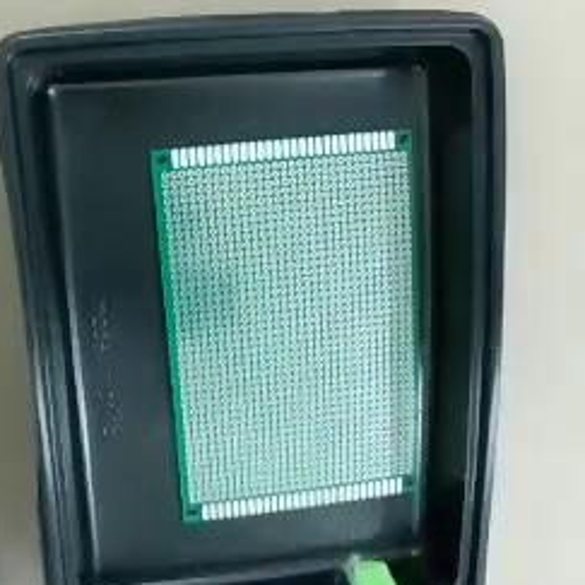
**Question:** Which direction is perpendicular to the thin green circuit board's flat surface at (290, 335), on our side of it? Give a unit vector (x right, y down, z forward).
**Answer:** [0.25, 0.26, -0.93]

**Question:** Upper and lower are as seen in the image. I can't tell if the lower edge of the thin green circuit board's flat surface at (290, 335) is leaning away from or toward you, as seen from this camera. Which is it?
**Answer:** Away

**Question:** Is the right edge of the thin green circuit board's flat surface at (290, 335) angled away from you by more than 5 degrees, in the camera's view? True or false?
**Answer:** True

